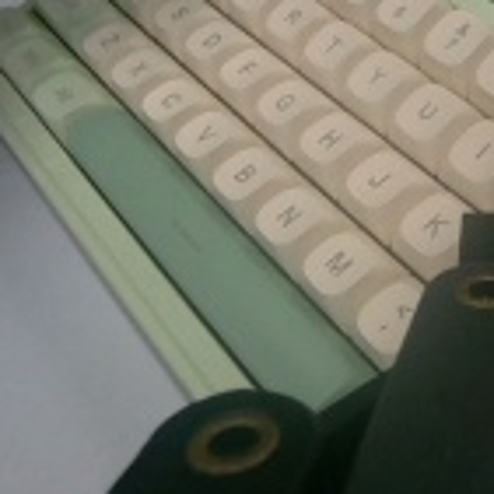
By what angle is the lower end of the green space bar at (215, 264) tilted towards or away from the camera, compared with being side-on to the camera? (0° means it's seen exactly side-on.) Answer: towards the camera by 46 degrees
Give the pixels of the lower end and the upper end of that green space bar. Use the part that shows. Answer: (340, 405) and (82, 112)
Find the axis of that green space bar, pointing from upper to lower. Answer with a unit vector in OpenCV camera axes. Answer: x=0.49, y=0.55, z=-0.68
